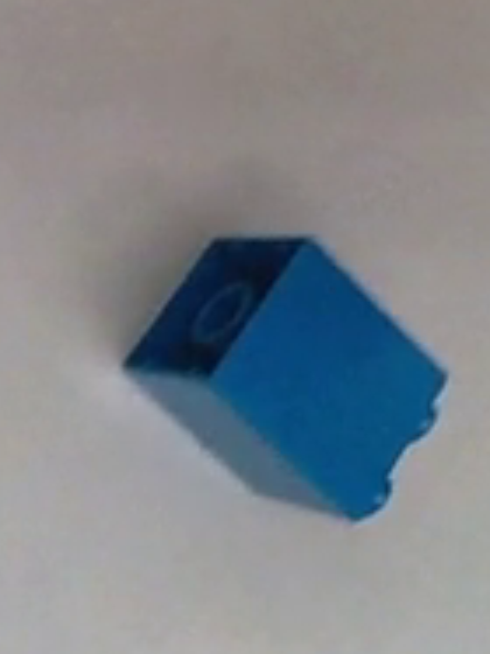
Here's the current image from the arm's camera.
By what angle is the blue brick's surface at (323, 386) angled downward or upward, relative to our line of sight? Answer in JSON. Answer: {"direction": "down", "degrees": 5}
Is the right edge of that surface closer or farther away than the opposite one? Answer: Farther away.
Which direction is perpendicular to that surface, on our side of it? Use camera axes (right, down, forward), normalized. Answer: [0.51, 0.03, -0.86]
